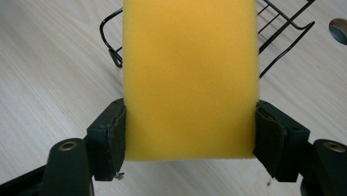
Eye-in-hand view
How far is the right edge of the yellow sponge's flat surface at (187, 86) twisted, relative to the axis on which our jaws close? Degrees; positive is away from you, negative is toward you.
-1
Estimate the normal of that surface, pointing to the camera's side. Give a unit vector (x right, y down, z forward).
(-0.02, 0.03, -1.00)
